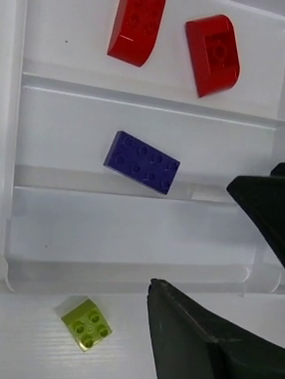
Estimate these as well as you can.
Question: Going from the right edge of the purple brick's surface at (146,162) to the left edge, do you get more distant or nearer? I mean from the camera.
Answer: Nearer.

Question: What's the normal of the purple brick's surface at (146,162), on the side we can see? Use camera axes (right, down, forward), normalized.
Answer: [0.47, 0.05, -0.88]

